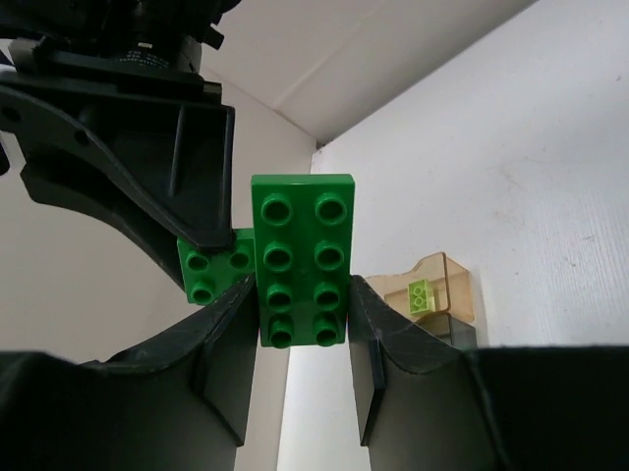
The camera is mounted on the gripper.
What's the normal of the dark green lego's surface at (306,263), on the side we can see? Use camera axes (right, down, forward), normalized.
x=0.08, y=0.42, z=-0.90
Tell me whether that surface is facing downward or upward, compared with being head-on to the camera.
Downward
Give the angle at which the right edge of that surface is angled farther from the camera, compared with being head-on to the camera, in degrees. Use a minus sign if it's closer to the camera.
4
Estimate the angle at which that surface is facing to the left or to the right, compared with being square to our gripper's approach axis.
5° to the right
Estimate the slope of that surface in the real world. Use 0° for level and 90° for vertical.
73°
